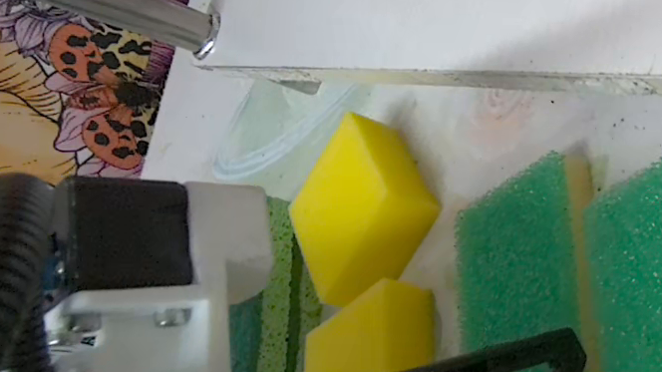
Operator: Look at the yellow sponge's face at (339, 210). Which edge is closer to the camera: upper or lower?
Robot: The lower edge.
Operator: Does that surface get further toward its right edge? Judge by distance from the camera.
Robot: No.
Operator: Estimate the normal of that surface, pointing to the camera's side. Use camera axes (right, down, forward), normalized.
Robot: x=-0.88, y=-0.26, z=-0.41
